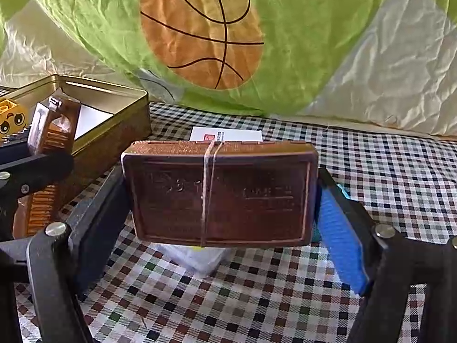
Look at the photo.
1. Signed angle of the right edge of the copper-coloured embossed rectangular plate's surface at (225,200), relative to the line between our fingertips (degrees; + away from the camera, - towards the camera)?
-6
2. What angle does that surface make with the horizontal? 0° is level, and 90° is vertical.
73 deg
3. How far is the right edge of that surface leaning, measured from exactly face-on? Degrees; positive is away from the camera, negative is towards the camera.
-5
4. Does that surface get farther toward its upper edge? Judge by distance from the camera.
no
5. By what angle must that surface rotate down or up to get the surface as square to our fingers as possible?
turn it down by 9 deg
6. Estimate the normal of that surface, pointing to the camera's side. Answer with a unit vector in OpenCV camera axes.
[-0.07, 0.35, -0.93]
